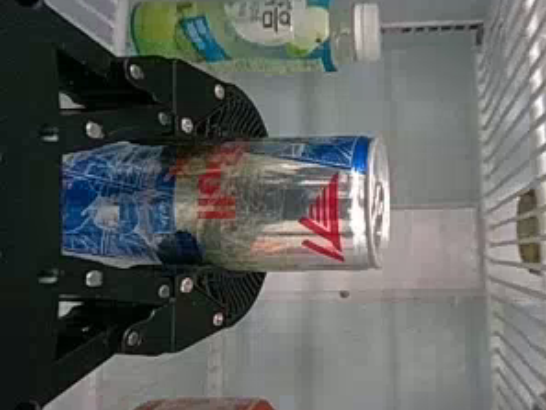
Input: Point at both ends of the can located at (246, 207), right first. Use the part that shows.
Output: (389, 204) and (61, 209)
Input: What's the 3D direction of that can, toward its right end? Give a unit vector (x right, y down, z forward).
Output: (0.96, -0.01, -0.28)
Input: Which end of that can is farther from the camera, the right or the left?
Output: the left end
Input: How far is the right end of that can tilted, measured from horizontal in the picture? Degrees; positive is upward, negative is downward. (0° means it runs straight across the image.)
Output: 1
